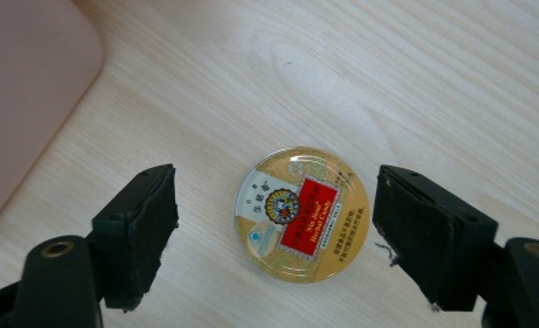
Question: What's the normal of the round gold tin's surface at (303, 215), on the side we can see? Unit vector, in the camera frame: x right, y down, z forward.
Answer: [0.11, -0.04, -0.99]

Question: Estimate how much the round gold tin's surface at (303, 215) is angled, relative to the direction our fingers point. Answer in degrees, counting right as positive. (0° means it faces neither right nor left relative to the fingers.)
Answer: 2

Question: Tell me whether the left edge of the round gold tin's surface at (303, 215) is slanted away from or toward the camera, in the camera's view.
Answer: Toward.

